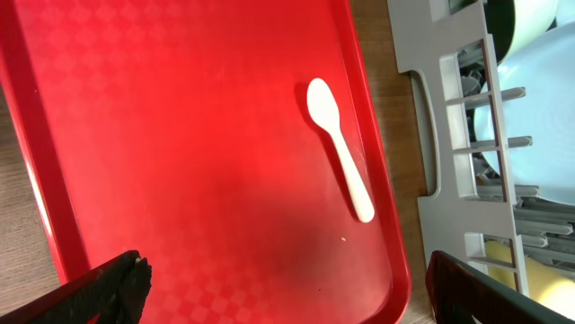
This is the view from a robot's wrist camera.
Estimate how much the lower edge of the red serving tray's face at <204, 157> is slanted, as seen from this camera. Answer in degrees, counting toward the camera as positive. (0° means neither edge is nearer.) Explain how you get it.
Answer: Normal (right, down, forward): (0.39, -0.05, -0.92)
Result: 4
